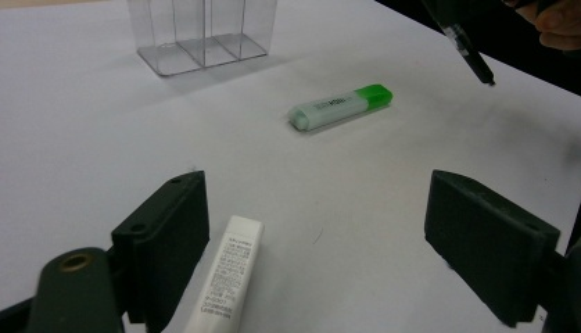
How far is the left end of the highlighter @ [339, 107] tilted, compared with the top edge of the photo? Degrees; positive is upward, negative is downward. -16
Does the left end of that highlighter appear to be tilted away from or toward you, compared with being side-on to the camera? Toward
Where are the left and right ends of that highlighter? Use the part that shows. [289, 121] and [391, 92]
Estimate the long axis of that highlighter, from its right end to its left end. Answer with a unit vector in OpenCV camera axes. (-0.79, 0.31, -0.52)
